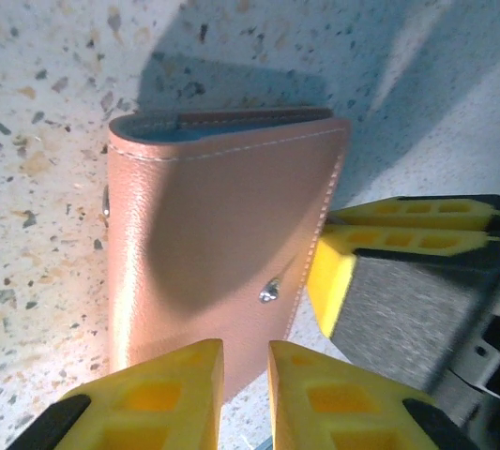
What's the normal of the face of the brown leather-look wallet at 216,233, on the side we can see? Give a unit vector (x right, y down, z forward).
x=0.67, y=0.46, z=-0.58
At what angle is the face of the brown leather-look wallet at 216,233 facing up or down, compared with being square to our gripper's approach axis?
11 deg down.
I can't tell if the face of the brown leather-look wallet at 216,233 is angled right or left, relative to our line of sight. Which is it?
Right.
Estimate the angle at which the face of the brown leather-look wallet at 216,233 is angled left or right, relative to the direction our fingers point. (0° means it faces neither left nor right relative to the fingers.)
42 deg right.
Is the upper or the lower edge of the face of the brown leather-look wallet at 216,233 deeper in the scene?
Lower.
